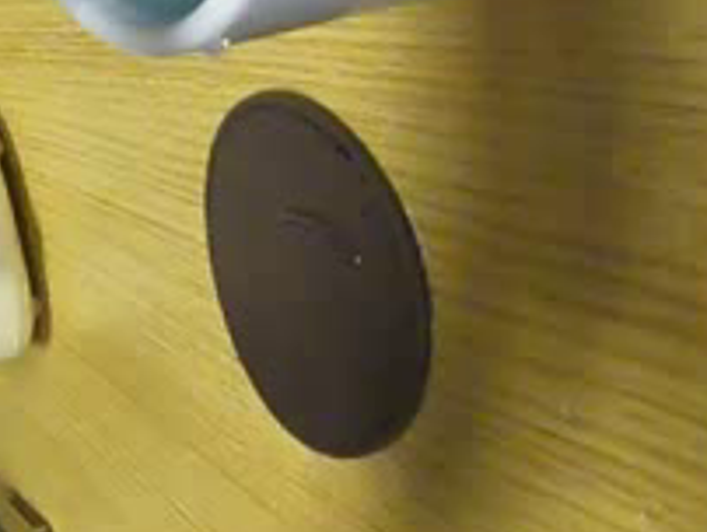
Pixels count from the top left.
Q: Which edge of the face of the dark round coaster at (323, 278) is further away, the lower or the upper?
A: Lower.
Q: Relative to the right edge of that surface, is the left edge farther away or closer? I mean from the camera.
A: Farther away.
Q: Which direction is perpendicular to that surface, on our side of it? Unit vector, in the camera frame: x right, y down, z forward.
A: [-0.79, 0.29, -0.54]
